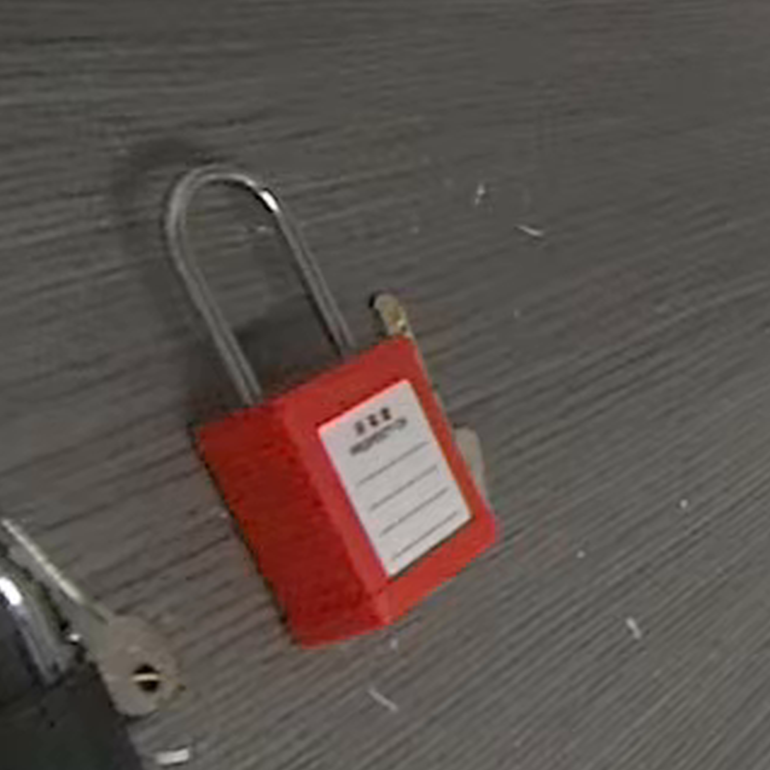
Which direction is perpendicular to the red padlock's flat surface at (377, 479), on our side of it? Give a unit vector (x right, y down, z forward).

[0.72, -0.25, -0.65]

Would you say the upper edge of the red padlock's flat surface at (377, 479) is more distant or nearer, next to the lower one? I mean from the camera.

More distant

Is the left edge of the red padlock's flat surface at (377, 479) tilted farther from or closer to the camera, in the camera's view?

Closer

